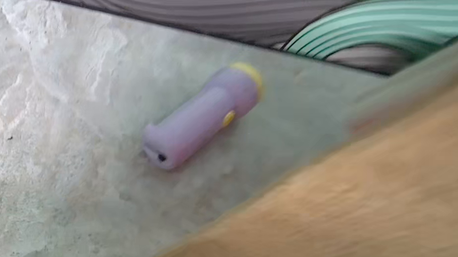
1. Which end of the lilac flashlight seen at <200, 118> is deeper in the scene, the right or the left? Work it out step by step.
Ends: right <257, 71>; left <150, 160>
Axis, left to right (right, down, forward): [0.56, -0.53, 0.64]
Result: the right end
